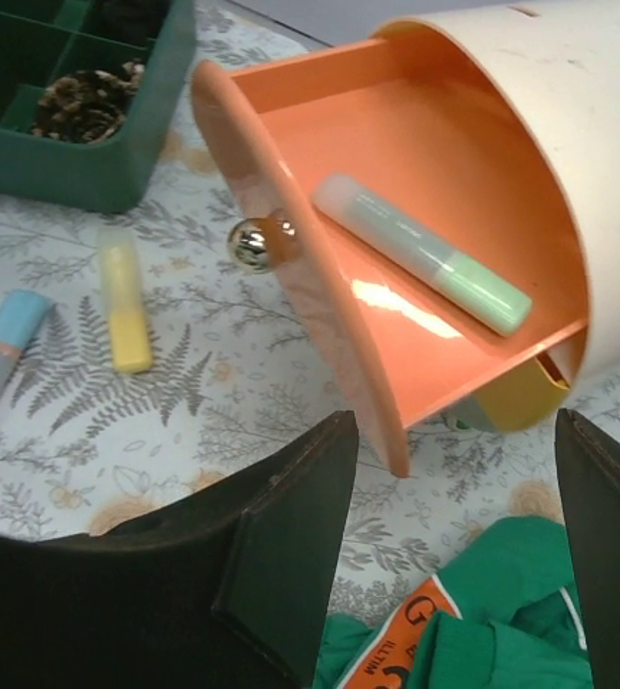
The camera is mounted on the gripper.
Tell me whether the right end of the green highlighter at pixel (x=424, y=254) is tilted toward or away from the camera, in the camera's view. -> Toward the camera
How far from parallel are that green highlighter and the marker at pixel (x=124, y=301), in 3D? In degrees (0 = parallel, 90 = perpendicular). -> 39°
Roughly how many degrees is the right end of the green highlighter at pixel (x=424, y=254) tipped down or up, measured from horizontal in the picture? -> 33° down
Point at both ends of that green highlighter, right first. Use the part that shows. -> (x=524, y=320) and (x=318, y=184)
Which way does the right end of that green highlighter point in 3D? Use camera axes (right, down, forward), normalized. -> x=0.79, y=0.55, z=-0.27
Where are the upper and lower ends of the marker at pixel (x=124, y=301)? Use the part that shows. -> (x=115, y=228) and (x=133, y=372)
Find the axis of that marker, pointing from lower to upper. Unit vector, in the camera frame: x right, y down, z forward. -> x=-0.22, y=-0.88, z=0.43
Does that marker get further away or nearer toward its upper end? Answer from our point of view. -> Further away
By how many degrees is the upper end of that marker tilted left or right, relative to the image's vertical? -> 7° left
